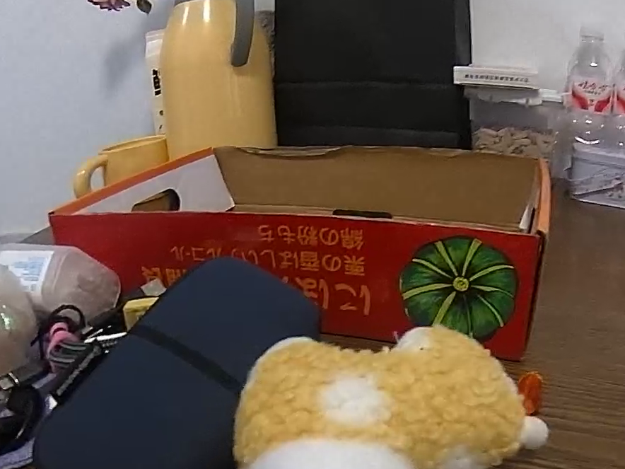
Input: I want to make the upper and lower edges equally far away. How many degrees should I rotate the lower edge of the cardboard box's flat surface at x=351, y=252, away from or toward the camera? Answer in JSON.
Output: {"turn": "toward", "degrees": 23}
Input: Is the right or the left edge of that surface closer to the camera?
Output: right
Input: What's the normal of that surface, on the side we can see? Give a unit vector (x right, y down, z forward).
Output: x=-0.37, y=0.35, z=-0.86
